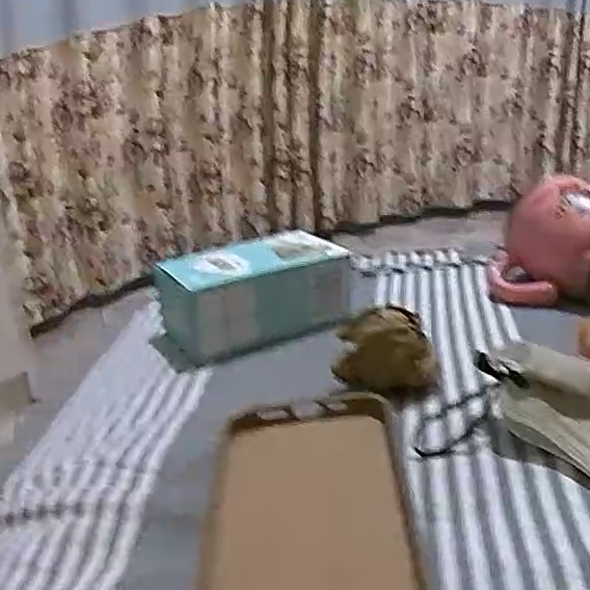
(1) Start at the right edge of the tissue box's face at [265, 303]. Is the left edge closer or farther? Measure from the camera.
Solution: closer
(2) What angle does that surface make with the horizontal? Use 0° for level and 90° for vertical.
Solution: 85 degrees
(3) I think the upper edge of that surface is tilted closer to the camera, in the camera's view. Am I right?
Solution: yes
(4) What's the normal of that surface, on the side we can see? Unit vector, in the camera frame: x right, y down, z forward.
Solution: (0.43, 0.18, -0.88)
